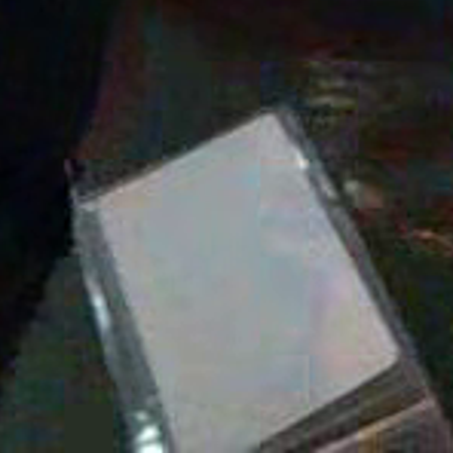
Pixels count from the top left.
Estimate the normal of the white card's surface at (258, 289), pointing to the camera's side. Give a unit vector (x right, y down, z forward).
x=-0.31, y=-0.53, z=-0.79
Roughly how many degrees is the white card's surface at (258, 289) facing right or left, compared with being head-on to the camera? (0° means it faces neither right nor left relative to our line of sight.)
Left by 20 degrees
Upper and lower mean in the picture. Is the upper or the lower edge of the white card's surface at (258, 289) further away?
The upper edge
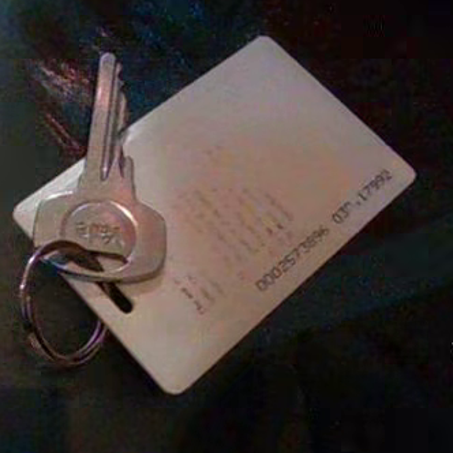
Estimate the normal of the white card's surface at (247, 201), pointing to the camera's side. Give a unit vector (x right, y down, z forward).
x=0.37, y=-0.40, z=-0.84
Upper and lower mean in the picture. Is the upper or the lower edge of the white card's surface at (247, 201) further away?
The upper edge
